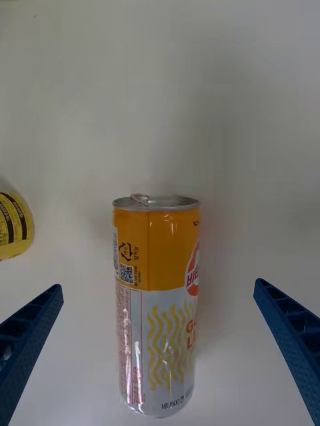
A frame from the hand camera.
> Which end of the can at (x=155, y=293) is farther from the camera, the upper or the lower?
Lower
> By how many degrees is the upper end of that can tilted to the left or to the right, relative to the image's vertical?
2 deg right
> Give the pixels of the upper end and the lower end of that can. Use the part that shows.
(x=158, y=194) and (x=152, y=416)
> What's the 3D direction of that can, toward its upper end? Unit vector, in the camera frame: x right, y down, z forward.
[0.03, -0.98, -0.18]
